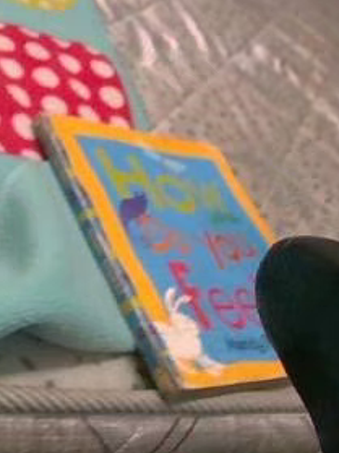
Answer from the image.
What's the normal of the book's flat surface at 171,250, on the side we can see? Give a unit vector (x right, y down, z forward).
[0.61, -0.63, -0.48]
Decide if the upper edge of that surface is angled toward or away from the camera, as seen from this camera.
Away from the camera.
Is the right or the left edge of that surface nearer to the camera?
The left edge.
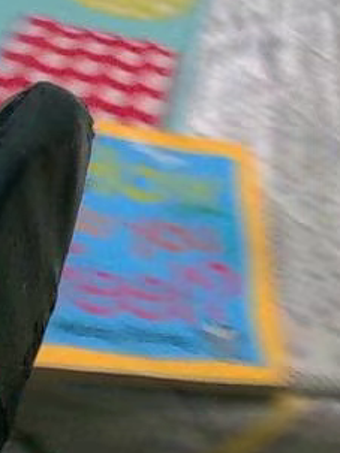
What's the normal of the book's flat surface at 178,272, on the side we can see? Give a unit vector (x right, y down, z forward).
[0.19, -0.69, -0.70]
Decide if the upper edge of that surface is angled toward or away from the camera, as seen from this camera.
Away from the camera.
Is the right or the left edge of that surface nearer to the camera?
The left edge.
